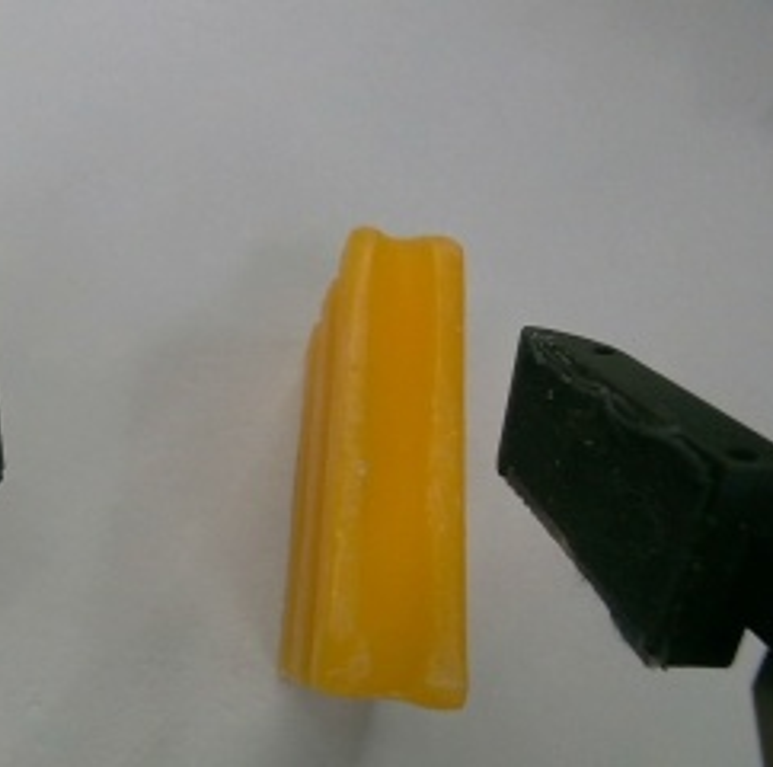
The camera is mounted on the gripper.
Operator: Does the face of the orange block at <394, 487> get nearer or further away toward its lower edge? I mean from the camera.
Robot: nearer
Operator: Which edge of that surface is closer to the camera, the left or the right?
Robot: the left edge
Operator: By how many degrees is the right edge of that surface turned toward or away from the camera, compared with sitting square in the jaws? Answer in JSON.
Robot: {"direction": "toward", "degrees": 1}
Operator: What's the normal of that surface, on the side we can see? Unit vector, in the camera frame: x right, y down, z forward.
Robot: [0.22, -0.35, -0.91]
